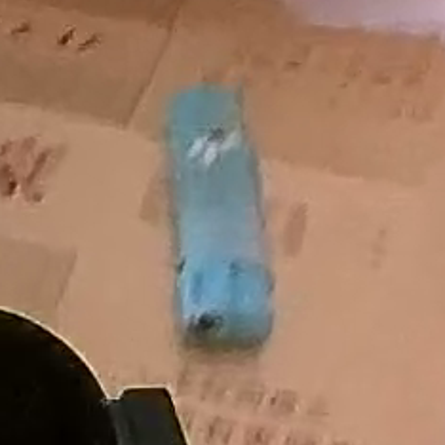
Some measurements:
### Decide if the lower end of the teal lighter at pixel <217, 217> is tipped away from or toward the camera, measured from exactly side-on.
Toward the camera.

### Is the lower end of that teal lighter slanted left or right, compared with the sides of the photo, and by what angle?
6° right.

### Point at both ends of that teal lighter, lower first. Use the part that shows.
<231, 350> and <201, 85>

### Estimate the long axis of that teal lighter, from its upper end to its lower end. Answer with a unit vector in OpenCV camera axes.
x=0.09, y=0.75, z=-0.66

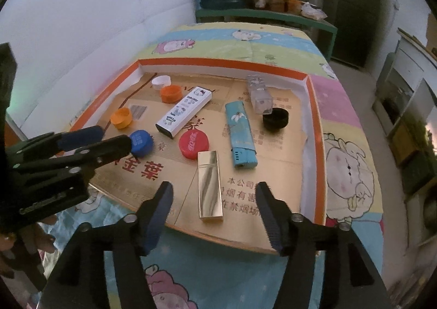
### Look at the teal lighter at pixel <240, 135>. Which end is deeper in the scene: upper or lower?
The upper end.

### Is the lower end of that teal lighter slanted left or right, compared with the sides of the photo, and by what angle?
12° right.

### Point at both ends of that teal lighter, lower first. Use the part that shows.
<246, 169> and <232, 101>

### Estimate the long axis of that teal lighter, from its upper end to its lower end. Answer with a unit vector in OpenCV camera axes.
x=0.09, y=0.86, z=-0.50

